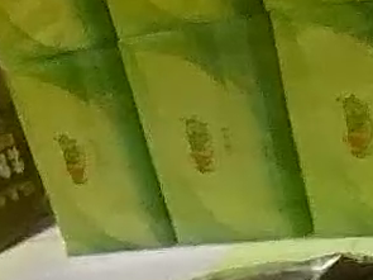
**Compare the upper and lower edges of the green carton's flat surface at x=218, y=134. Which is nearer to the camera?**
upper

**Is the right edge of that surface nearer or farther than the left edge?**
nearer

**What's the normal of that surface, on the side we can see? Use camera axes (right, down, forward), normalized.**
(-0.44, 0.30, -0.85)

